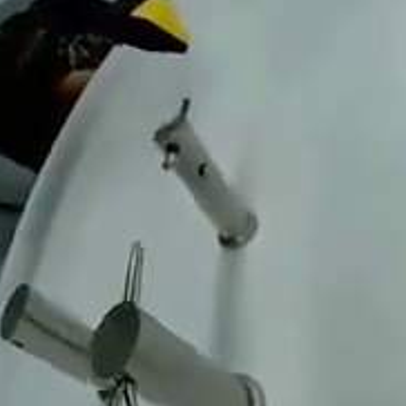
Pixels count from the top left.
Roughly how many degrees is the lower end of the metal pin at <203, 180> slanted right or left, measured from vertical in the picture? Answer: 34 degrees right
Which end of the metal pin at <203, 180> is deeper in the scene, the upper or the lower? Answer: the lower end
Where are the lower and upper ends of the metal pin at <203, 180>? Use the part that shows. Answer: <247, 242> and <162, 117>
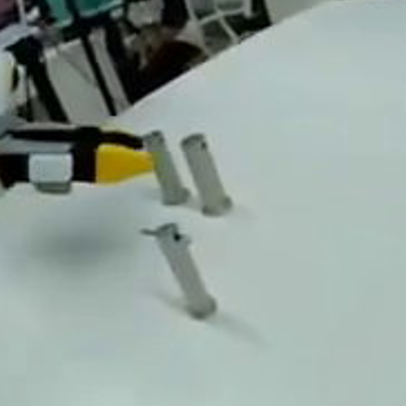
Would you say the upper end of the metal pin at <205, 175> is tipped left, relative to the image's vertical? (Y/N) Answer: Y
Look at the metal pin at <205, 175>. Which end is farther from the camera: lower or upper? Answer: the lower end
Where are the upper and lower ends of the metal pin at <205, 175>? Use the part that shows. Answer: <190, 135> and <220, 215>
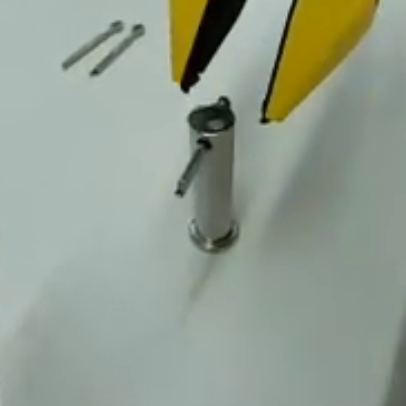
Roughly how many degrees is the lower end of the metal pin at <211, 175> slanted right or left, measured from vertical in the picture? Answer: 1 degree right
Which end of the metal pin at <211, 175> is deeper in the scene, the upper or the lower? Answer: the lower end
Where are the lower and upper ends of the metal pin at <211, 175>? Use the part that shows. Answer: <212, 250> and <210, 99>
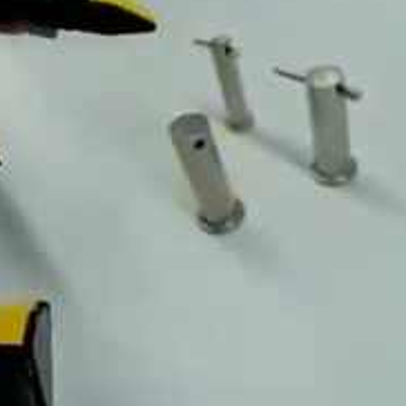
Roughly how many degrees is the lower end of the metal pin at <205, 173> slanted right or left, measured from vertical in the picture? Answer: 21 degrees right
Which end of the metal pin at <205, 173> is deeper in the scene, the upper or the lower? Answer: the lower end
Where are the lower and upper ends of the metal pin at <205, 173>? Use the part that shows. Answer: <228, 231> and <184, 114>
